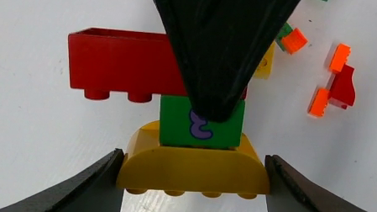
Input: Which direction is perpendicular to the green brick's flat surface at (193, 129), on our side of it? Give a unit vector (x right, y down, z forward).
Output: (0.00, 0.24, -0.97)
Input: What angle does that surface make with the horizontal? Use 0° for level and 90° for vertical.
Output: 25 degrees
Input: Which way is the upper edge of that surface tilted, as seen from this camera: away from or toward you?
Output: toward me
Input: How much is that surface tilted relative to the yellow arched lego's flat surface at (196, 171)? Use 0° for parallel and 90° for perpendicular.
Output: 2 degrees
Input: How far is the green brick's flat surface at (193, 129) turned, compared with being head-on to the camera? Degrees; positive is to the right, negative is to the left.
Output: 1
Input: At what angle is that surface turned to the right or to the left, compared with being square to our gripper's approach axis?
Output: 5 degrees to the right
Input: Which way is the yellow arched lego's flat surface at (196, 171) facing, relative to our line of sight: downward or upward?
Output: downward
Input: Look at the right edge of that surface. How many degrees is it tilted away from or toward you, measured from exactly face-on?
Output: 2 degrees away from me
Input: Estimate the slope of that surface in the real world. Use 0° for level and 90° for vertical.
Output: 23 degrees
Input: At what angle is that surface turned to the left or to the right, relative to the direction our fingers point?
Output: 6 degrees to the right
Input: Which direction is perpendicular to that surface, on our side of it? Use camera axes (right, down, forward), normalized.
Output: (0.01, 0.21, -0.98)
